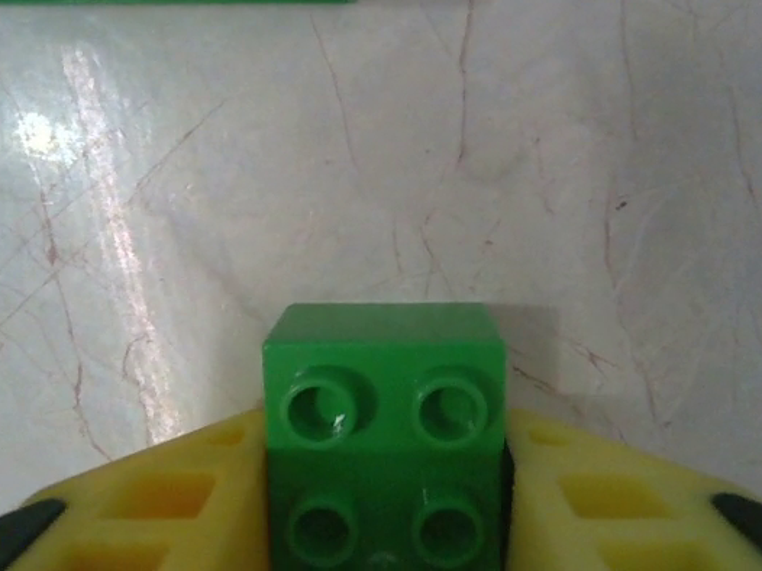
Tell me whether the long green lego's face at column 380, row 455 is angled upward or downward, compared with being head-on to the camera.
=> Downward.
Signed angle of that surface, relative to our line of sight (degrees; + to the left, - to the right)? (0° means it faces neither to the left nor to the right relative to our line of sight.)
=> 1
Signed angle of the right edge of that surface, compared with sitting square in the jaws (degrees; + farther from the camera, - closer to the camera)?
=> 0
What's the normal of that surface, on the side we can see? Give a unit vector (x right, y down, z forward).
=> x=-0.01, y=0.21, z=-0.98
